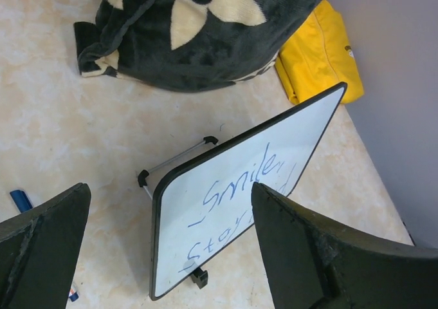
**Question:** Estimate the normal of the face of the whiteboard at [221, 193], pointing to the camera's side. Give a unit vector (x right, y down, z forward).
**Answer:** (0.71, 0.54, -0.45)

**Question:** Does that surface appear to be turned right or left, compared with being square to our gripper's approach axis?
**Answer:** right

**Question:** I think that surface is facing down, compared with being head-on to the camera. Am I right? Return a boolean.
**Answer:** true

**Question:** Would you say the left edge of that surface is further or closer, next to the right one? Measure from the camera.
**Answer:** closer

